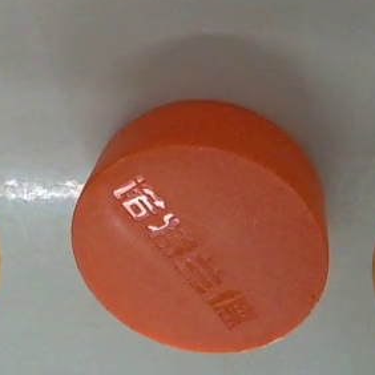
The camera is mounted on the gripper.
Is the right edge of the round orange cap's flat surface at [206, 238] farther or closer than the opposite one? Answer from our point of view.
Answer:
closer
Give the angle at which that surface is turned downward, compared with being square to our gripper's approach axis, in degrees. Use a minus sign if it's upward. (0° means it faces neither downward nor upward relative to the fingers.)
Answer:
-7
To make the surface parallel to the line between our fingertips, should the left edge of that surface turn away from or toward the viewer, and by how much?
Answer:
turn it toward the viewer by 8°
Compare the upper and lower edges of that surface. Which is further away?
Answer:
the lower edge
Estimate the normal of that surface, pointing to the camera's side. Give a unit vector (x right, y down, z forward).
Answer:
x=-0.14, y=0.55, z=-0.83
